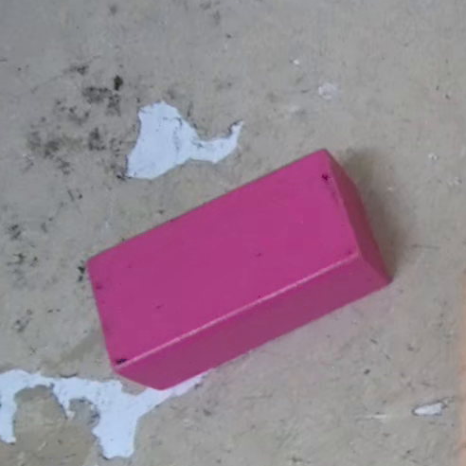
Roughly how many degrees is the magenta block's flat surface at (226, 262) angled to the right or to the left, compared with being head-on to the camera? 36 deg to the left.
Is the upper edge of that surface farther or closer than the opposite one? Farther.
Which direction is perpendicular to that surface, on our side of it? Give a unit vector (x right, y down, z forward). (-0.54, -0.41, -0.74)
